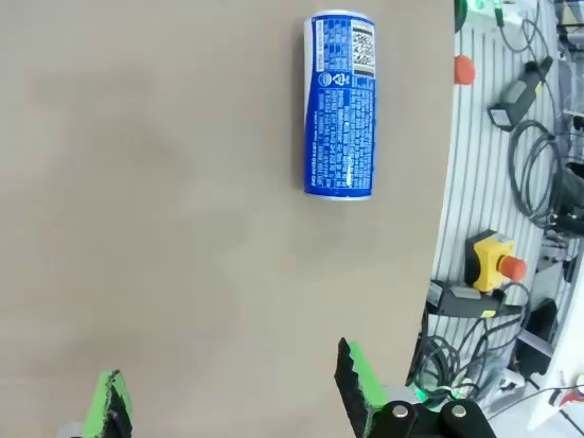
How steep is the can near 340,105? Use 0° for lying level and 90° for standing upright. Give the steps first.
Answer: Ends: upper 339,10; lower 337,199
Axis, lower to upper (right, down, forward): x=0.03, y=-0.98, z=-0.21
Up: x=0.43, y=0.18, z=-0.89
Result: 1°
